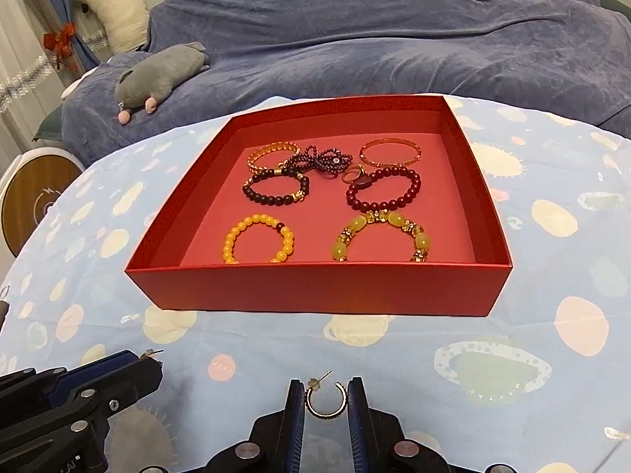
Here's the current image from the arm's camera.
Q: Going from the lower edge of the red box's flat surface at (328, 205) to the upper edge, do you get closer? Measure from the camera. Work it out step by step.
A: Normal (right, down, forward): (-0.20, -0.70, -0.69)
Result: no
